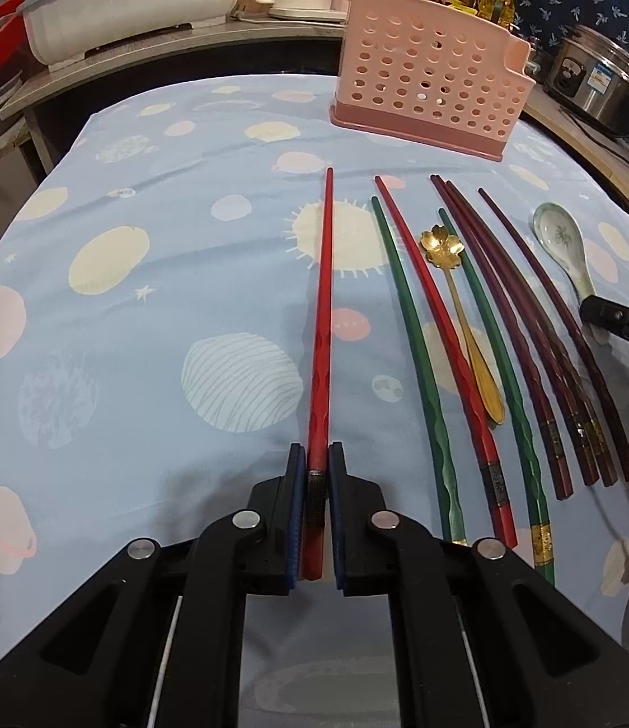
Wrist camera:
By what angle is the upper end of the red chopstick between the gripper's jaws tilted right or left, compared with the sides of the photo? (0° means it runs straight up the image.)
2 degrees right
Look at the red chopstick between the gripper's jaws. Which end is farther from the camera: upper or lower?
Upper
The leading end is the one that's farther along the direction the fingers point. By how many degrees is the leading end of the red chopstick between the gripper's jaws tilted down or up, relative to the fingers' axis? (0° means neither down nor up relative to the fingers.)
44 degrees up
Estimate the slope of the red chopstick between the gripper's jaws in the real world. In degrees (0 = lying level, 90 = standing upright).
3 degrees
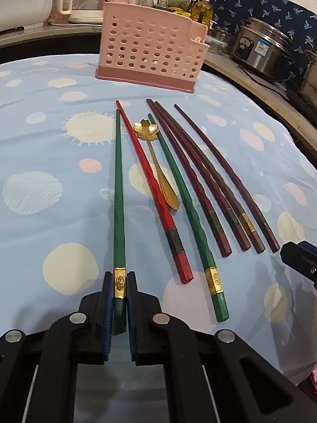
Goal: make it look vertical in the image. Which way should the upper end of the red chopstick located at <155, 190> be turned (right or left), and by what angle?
Turn it 21 degrees right
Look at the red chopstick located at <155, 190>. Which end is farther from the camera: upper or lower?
Upper
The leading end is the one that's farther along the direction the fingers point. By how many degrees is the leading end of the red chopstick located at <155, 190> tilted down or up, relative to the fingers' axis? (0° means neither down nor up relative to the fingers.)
44 degrees up
